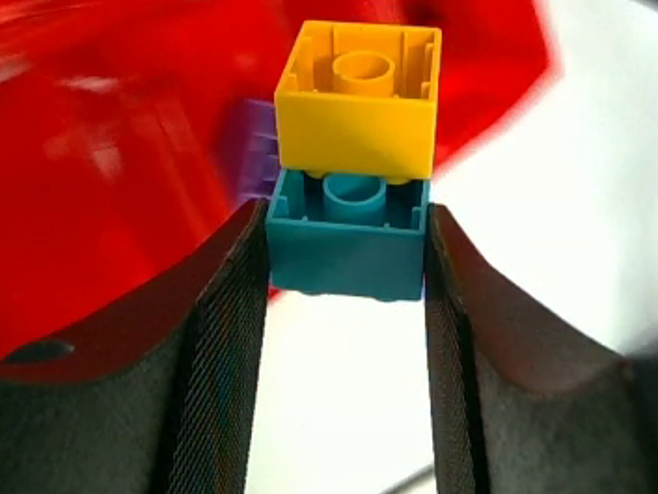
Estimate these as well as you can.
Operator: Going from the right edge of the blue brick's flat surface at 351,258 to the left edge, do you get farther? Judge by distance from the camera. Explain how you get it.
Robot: Normal (right, down, forward): x=-0.13, y=0.64, z=-0.76
Result: Yes
